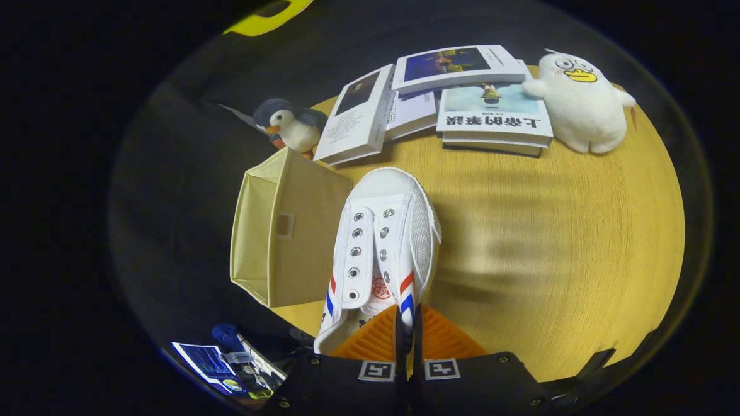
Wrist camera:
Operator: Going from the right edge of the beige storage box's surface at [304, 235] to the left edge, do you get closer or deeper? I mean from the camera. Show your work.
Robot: Normal (right, down, forward): (0.85, -0.05, -0.52)
Result: closer
